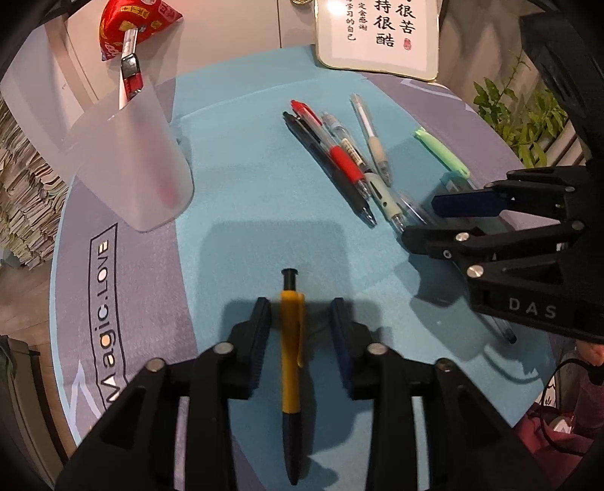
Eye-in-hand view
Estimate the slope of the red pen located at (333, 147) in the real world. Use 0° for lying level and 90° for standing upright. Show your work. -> Ends: lower (370, 198); upper (293, 99)
Axis, upper to lower (right, down, forward): x=0.37, y=0.83, z=-0.43
Up: x=-0.02, y=-0.42, z=-0.91
Result: 2°.
